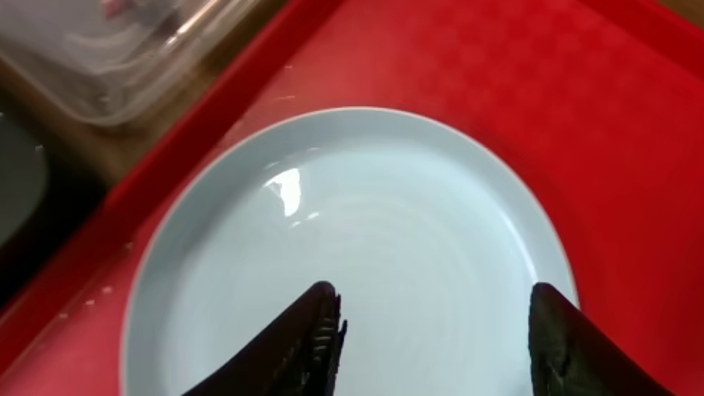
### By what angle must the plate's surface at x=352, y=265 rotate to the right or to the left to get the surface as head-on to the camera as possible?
turn it to the right by 10 degrees

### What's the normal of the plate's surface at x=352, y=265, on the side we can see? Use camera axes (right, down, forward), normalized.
[-0.18, -0.12, -0.98]

